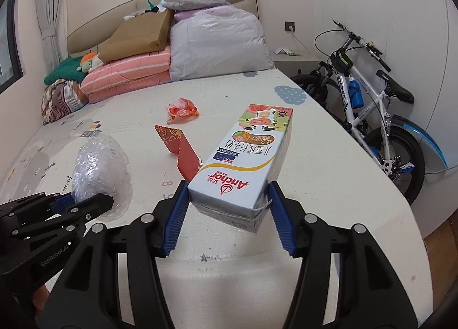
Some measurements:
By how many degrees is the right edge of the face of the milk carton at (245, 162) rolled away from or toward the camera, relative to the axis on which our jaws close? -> Toward by 9 degrees.
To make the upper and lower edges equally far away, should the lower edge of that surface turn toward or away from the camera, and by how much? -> Turn it away from the camera by 44 degrees.
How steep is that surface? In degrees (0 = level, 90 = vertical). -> 2 degrees.
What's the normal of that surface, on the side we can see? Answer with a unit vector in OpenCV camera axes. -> (-0.15, -0.69, -0.71)
